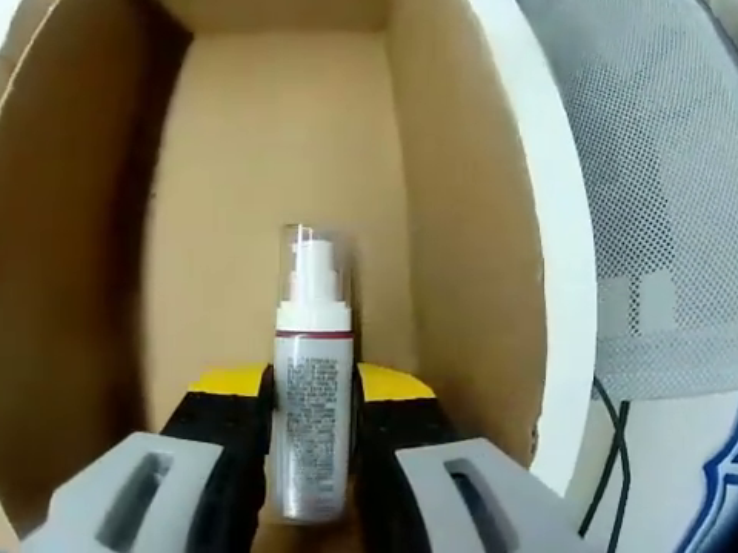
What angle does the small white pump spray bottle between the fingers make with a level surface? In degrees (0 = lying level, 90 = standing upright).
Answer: 9 degrees
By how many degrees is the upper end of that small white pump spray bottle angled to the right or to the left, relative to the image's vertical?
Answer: 2 degrees right
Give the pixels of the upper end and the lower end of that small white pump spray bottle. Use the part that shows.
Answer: (318, 226) and (308, 523)
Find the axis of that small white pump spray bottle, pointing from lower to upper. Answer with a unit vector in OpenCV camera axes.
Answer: [-0.02, -0.97, 0.23]
